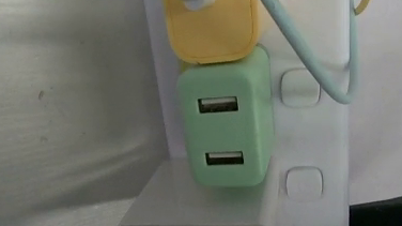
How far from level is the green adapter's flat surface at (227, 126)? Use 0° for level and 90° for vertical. 47 degrees
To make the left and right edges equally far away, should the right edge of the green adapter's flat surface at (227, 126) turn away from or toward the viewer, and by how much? turn it away from the viewer by 8 degrees
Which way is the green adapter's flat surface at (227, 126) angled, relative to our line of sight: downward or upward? downward
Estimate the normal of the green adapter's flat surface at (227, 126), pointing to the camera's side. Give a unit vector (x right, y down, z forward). [-0.18, 0.33, -0.93]
